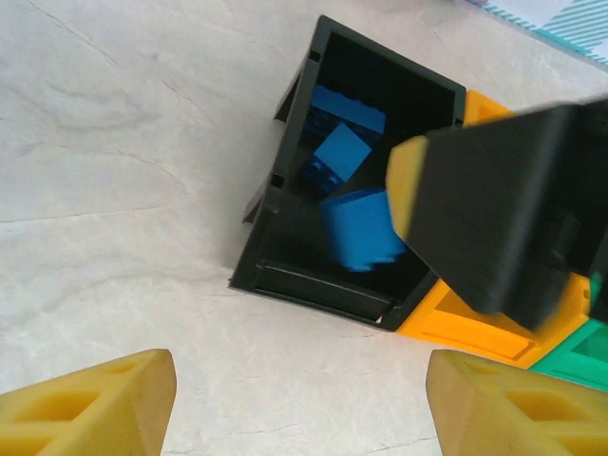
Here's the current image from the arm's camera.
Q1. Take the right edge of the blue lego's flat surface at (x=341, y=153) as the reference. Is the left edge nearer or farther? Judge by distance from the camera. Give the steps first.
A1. Normal (right, down, forward): [0.36, -0.22, -0.91]
Result: nearer

